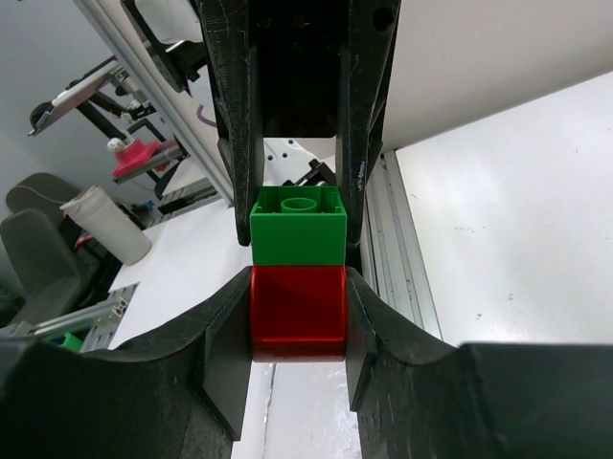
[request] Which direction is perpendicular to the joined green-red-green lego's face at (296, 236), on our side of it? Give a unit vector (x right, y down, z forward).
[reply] x=0.00, y=0.30, z=-0.96
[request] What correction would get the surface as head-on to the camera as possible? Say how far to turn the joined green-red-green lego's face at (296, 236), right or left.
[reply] turn it right by 1°
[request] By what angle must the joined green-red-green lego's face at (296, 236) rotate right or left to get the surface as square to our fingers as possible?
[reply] turn it left by 2°
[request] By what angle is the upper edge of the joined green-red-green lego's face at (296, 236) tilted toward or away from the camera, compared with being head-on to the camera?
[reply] toward by 18°
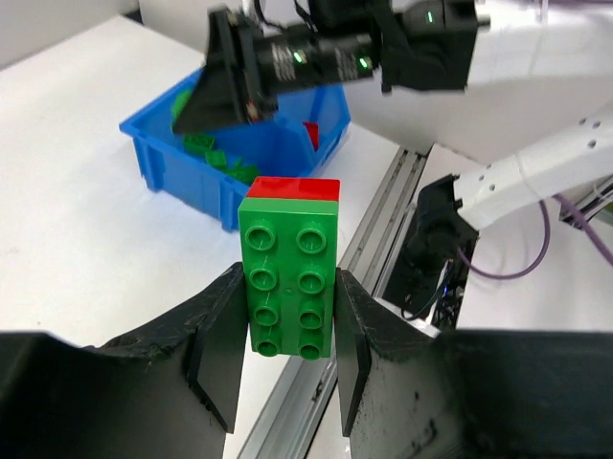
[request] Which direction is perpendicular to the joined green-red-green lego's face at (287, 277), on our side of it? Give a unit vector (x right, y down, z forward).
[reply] x=-0.05, y=0.49, z=-0.87
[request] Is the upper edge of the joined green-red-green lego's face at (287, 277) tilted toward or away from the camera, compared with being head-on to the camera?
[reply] toward
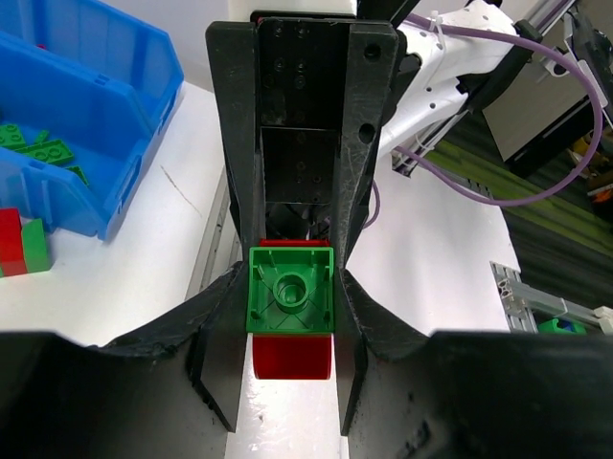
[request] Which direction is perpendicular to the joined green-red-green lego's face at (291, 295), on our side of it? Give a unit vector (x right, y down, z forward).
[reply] x=0.01, y=-0.33, z=-0.94
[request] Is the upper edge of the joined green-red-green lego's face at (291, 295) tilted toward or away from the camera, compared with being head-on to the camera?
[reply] away
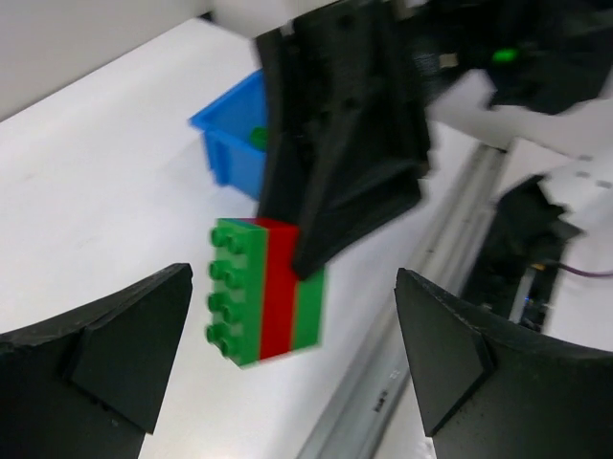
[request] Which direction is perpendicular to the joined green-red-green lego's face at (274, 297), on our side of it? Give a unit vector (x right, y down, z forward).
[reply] x=0.61, y=0.14, z=-0.78
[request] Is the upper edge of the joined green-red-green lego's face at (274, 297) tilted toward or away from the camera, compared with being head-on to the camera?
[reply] toward
